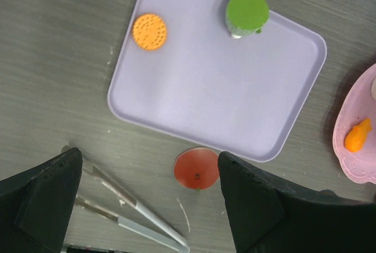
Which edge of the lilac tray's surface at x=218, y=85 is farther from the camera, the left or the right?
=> right
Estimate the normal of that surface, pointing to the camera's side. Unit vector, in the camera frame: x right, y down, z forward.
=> [0.29, 0.26, -0.92]
